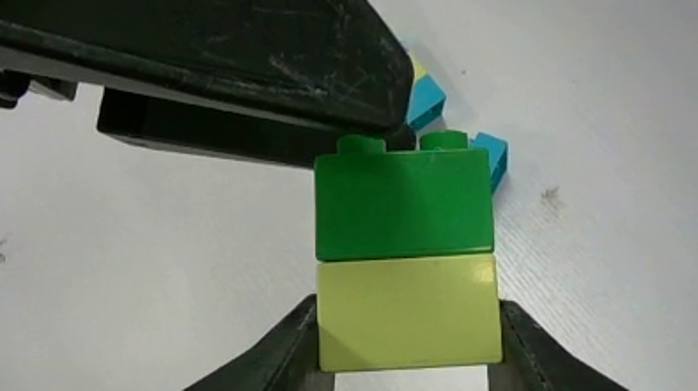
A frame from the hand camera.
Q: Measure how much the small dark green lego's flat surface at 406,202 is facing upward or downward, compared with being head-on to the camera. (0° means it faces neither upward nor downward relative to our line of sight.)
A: Up by 8°
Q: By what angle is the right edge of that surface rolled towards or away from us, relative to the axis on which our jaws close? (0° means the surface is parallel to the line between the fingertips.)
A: Towards by 1°
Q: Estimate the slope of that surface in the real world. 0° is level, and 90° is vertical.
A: 19°
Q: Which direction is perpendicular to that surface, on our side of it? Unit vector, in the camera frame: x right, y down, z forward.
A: (-0.12, -0.15, -0.98)
